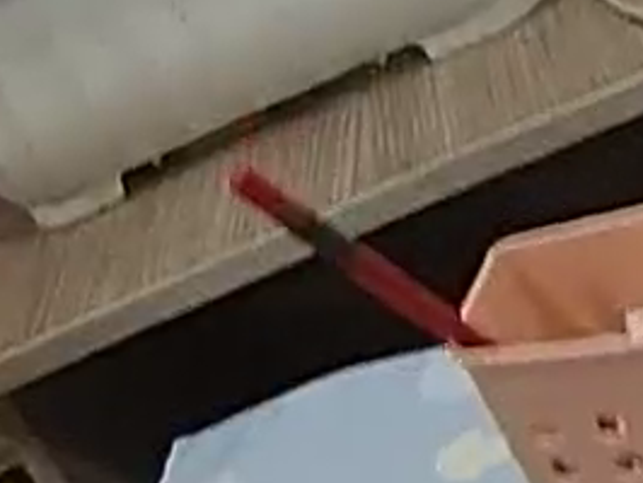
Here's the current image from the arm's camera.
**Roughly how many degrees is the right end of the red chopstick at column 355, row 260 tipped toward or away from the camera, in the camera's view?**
24 degrees away

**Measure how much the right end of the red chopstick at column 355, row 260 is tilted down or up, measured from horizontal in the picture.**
35 degrees down

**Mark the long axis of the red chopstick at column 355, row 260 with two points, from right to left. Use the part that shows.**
column 482, row 349 and column 230, row 170

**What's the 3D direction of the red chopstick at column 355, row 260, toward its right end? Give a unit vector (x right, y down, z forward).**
(0.76, 0.53, 0.38)

